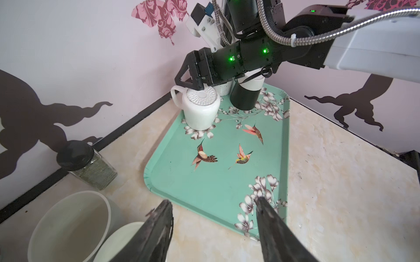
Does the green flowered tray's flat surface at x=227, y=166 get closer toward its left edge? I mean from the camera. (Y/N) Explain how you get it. Normal (right, down, forward): [0.13, -0.56, -0.82]
Result: Y
